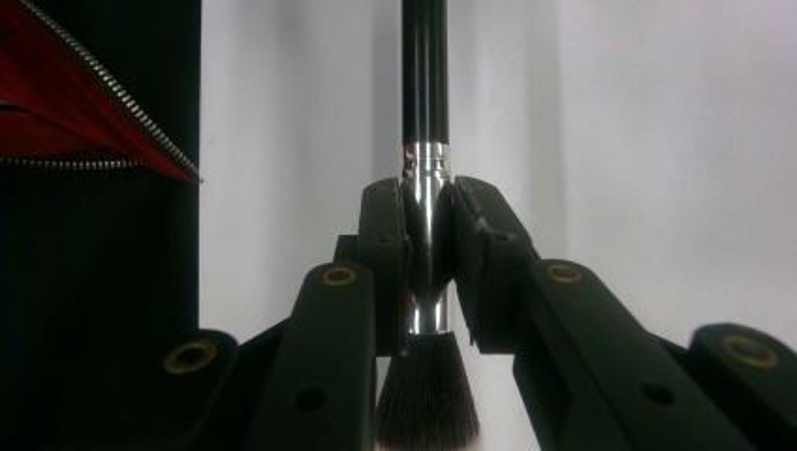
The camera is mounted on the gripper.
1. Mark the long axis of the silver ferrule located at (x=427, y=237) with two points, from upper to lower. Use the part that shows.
(x=427, y=143) and (x=428, y=333)
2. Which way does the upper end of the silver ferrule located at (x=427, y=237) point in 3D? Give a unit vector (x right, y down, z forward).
x=-0.01, y=-1.00, z=-0.06
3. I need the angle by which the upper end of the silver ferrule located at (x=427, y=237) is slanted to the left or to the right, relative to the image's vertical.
0 deg
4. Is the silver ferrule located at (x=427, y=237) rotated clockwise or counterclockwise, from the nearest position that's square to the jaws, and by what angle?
CCW by 1 deg
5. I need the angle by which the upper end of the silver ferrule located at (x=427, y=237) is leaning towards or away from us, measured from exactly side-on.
towards by 5 deg
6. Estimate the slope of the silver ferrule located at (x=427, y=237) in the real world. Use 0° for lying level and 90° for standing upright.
10 deg
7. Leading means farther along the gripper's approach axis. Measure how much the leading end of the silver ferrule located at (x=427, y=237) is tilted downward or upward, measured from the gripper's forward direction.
up by 75 deg
